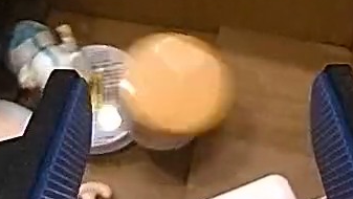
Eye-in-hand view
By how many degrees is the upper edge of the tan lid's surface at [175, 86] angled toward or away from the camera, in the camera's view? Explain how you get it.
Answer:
Normal (right, down, forward): (0.12, -0.21, -0.97)
Result: 13° away from the camera
